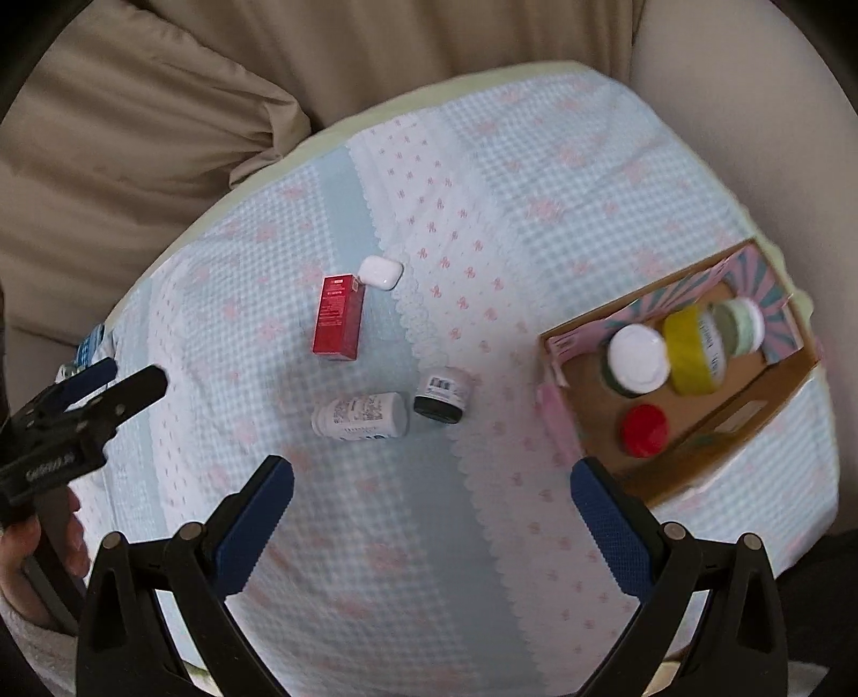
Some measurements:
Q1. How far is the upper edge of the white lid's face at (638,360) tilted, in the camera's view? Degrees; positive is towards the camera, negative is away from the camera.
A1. -16

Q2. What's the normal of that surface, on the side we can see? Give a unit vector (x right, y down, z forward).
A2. x=-0.23, y=-0.28, z=-0.93

